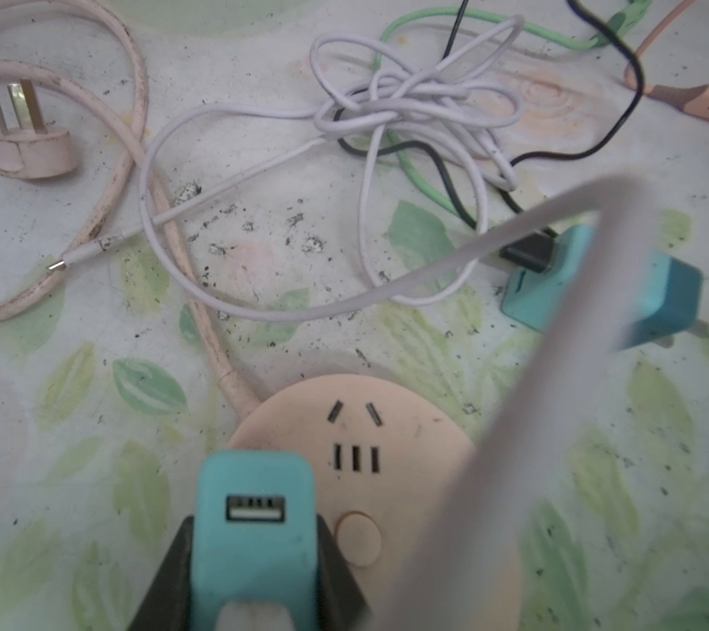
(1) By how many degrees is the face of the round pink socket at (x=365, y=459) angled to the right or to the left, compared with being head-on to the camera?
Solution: Right by 17°
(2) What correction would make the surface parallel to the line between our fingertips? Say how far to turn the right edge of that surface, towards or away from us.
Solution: 0°
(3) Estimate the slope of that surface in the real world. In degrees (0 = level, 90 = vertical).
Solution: 0°
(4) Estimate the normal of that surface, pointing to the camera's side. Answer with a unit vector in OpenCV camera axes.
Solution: [0.27, -0.35, -0.90]
